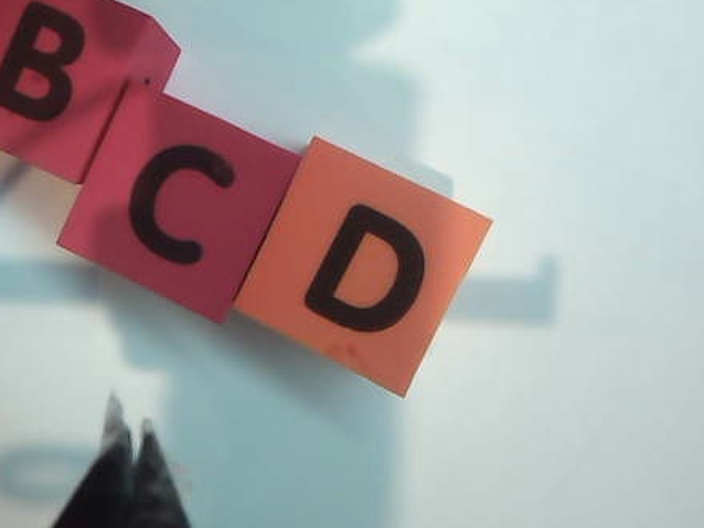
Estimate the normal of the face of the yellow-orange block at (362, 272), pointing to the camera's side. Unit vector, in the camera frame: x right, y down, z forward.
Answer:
(0.09, 0.13, -0.99)
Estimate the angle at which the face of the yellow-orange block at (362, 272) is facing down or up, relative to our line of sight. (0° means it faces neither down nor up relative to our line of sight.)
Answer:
Down by 8°
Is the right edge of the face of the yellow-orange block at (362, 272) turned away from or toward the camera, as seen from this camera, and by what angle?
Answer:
Away from the camera by 6°
